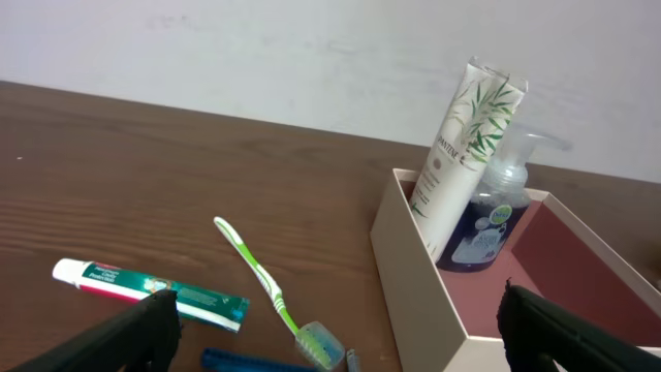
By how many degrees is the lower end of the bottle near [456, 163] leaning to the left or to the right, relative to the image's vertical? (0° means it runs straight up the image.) To the left by 24 deg.
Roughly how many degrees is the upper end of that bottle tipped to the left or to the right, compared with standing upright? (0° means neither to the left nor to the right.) To the left by 1 deg.
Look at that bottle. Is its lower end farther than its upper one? Yes.
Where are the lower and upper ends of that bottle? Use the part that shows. [416, 252] and [499, 64]
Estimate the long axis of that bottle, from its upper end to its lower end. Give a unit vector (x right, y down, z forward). [-0.23, 0.86, 0.45]
